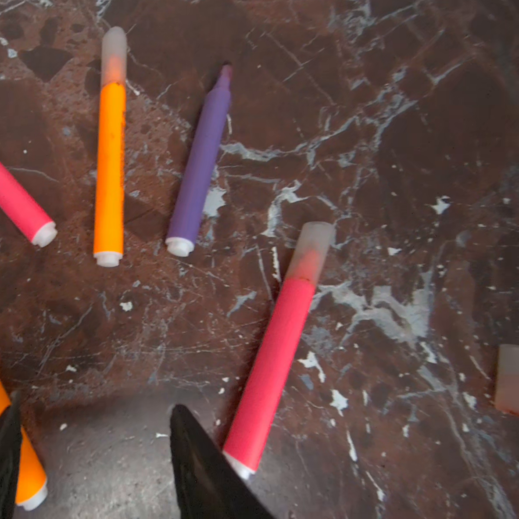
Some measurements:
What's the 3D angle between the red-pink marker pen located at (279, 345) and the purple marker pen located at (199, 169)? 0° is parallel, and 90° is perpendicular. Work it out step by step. Ends: upper (322, 222); lower (234, 472)
Axis, lower to upper (right, down, forward): [0.32, -0.86, 0.40]
Other ends: upper (226, 64); lower (177, 256)
Other axis, lower to upper: [0.17, -0.93, 0.33]
Result: 10°
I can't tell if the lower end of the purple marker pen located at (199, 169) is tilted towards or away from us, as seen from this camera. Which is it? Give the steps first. Ends: lower (177, 256); upper (226, 64)
Axis, upper to lower (right, down, forward): [-0.17, 0.93, -0.33]
Result: towards us
